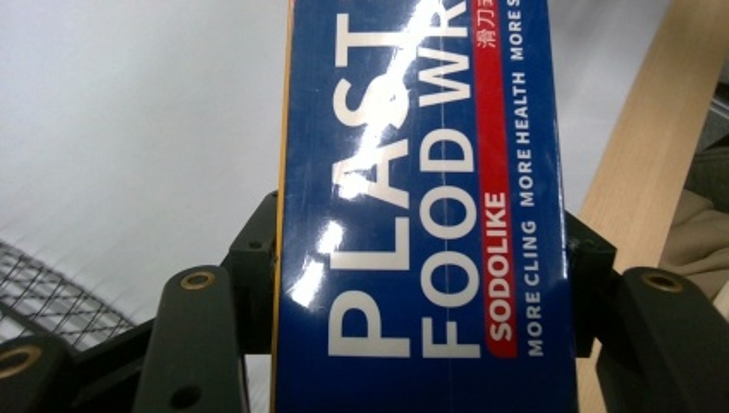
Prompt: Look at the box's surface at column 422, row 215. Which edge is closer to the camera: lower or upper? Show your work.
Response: Normal (right, down, forward): [-0.05, -0.21, -0.98]
Result: Lower.

